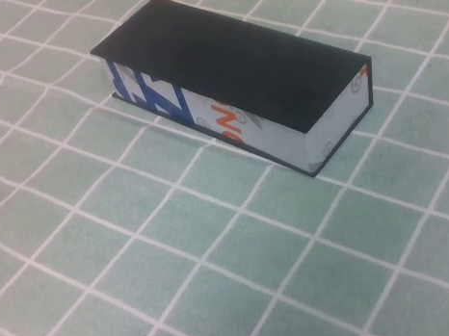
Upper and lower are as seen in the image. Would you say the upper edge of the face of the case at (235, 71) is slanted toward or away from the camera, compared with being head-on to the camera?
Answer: away from the camera
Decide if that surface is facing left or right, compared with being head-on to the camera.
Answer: left
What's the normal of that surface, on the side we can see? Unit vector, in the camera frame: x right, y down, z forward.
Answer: (-0.24, -0.65, -0.72)
